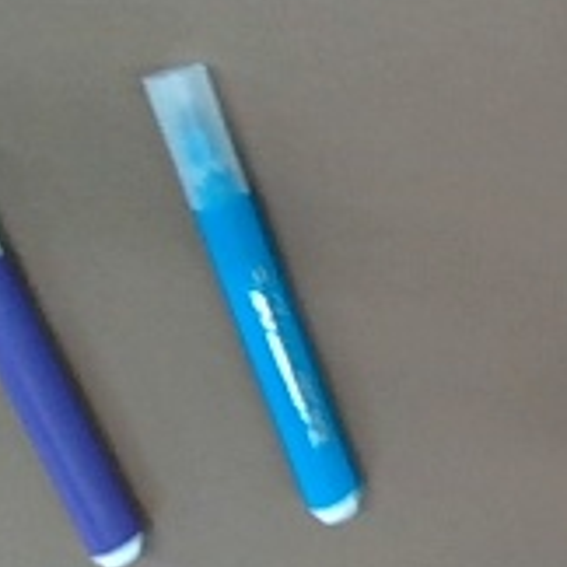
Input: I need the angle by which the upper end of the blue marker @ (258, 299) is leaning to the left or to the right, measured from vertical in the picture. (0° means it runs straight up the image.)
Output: 21° left
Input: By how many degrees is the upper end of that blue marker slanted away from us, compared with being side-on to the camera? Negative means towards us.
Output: -16
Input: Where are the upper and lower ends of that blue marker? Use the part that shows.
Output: (171, 69) and (343, 521)
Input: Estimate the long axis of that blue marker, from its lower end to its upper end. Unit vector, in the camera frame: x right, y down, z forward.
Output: x=-0.32, y=-0.91, z=-0.27
